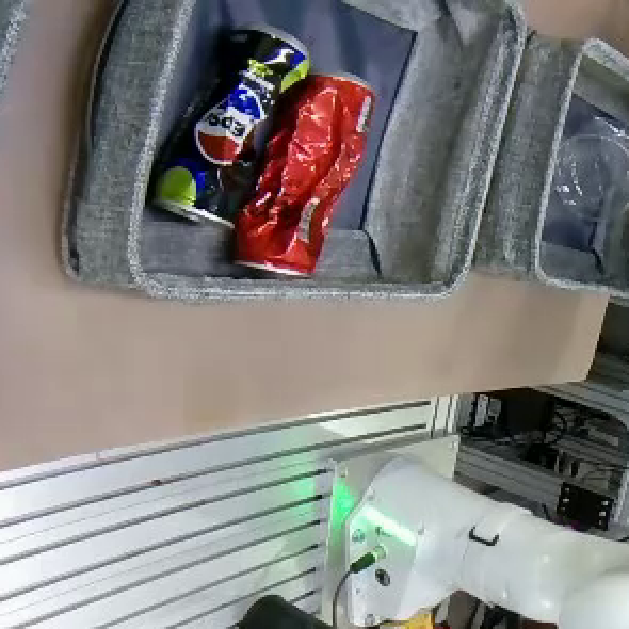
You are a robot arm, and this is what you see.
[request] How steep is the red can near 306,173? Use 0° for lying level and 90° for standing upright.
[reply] 2 deg
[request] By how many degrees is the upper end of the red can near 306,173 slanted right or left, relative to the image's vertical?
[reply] Right by 22 deg
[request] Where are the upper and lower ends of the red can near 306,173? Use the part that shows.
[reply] 349,76 and 268,272
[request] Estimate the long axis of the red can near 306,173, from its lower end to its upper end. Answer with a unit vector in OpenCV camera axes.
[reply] x=0.32, y=-0.95, z=-0.02
